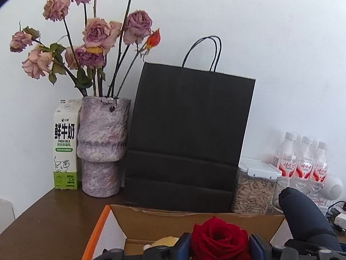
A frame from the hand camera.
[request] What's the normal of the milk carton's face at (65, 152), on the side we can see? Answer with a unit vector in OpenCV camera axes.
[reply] (0.19, 0.11, -0.98)
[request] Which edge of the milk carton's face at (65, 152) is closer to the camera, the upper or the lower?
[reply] upper
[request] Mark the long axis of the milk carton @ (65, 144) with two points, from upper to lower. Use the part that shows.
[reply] (68, 99) and (66, 190)
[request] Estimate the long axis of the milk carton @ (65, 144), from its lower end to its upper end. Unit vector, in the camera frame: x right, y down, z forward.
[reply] (0.13, -0.99, -0.07)
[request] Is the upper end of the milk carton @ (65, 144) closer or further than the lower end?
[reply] closer
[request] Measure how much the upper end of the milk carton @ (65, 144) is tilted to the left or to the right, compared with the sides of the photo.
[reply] 1° right
